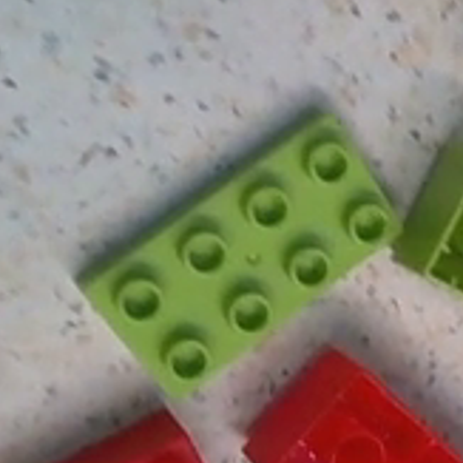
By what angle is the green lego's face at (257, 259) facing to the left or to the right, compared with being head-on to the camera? 16° right
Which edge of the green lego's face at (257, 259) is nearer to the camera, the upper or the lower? Upper
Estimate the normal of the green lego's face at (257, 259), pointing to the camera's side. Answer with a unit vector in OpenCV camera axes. x=0.25, y=0.12, z=-0.96
